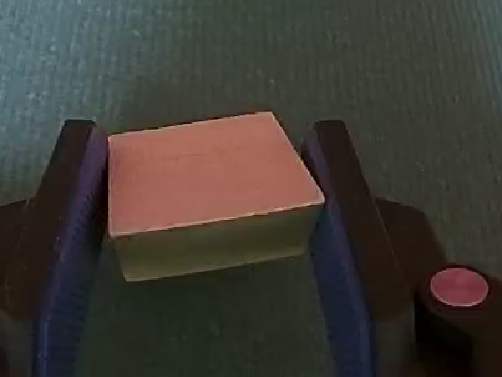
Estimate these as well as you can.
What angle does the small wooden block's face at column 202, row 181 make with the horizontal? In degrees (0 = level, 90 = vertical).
31 degrees
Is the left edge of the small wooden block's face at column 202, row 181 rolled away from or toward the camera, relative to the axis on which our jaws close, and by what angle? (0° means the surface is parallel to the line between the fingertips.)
6 degrees away from the camera
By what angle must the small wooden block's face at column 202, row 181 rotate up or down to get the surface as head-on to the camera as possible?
turn it 53 degrees down
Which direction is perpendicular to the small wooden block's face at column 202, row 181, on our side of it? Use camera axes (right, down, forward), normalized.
(-0.07, -0.79, -0.61)
